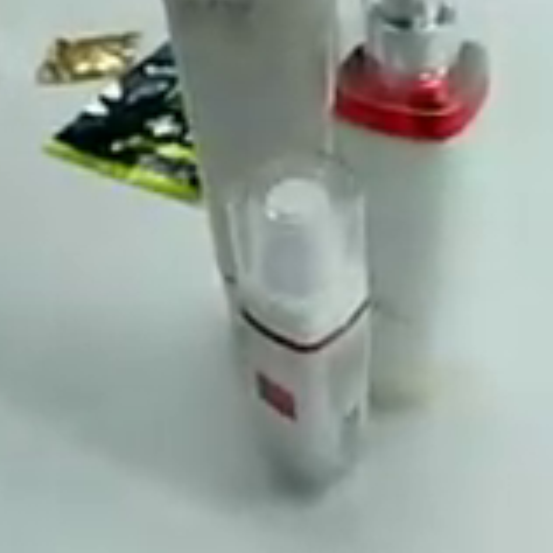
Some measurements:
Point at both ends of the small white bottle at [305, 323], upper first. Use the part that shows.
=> [296, 160] and [312, 484]
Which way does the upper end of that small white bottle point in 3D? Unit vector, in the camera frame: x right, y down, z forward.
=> [-0.06, -0.76, -0.65]
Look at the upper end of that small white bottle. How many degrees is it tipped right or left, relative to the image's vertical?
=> left by 3 deg
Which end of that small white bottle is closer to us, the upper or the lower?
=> upper
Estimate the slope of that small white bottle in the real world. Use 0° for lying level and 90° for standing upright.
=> 84 deg
